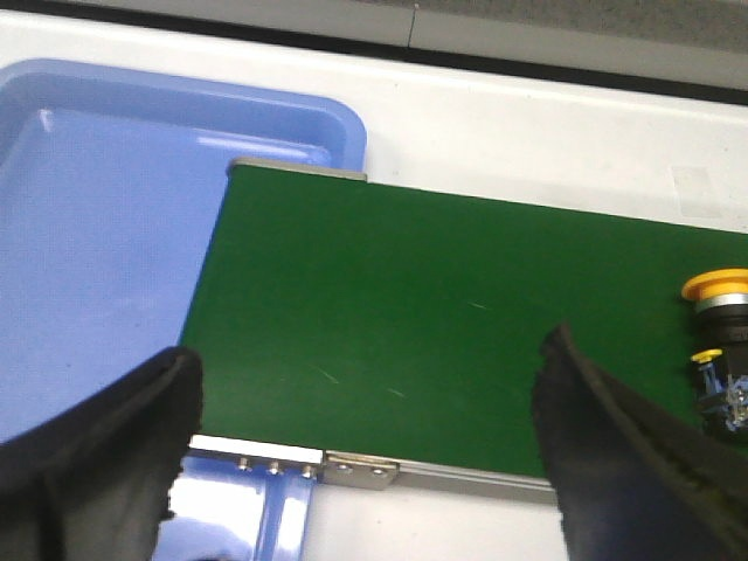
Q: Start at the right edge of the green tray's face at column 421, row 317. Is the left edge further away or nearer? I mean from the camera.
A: nearer
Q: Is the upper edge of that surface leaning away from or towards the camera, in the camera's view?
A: away
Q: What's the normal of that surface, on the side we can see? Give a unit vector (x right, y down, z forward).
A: (0.10, -0.45, -0.89)
